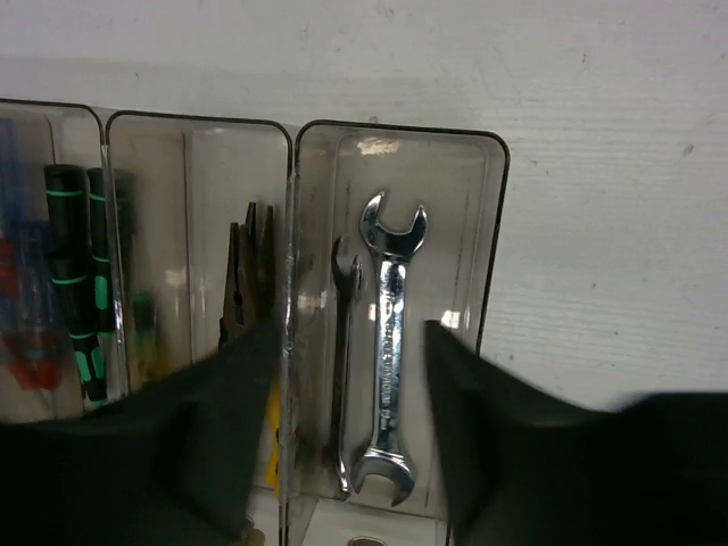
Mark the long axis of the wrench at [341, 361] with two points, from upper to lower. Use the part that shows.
[350, 237] and [331, 498]
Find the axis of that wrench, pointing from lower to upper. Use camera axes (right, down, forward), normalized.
x=0.08, y=-0.96, z=-0.27
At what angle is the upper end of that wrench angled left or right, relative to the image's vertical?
right by 4°
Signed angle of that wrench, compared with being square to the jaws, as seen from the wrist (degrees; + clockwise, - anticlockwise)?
6
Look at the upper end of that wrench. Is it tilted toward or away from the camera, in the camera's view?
toward the camera
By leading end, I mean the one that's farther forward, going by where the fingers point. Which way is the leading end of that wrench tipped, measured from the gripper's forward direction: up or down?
up
